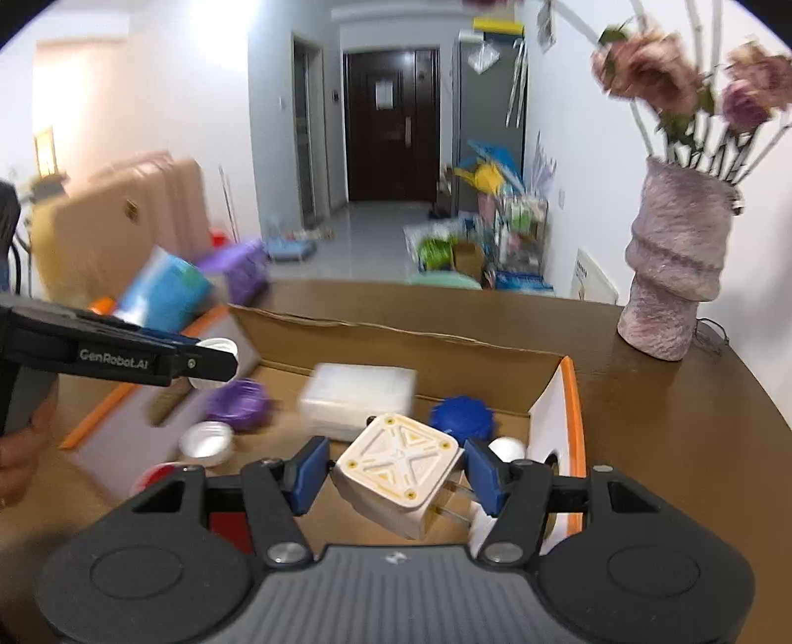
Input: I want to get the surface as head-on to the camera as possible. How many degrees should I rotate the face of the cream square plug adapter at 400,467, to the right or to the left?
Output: turn it 1 degree right
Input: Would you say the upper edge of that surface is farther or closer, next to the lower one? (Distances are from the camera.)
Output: farther
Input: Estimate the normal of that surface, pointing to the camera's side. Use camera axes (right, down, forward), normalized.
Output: (-0.02, -0.87, -0.49)
